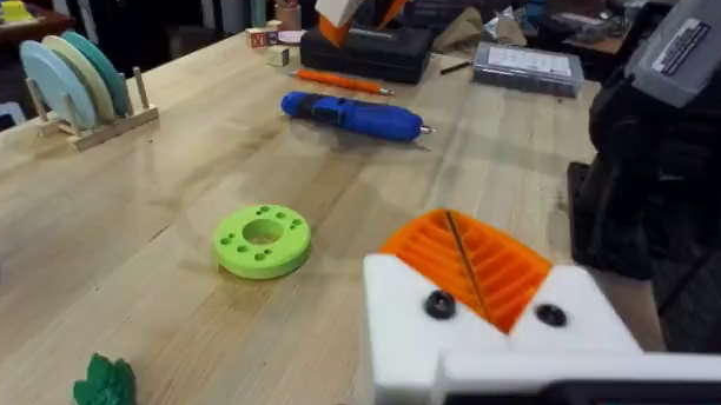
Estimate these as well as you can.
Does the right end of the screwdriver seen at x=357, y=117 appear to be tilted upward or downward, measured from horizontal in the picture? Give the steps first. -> Ends: right x=432, y=133; left x=282, y=100
Result: downward
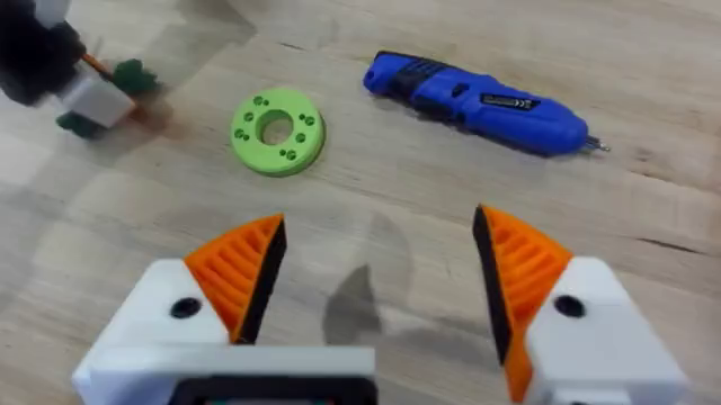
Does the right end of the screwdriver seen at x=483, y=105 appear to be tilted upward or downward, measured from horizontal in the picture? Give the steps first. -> Ends: right x=608, y=152; left x=369, y=63
Result: downward
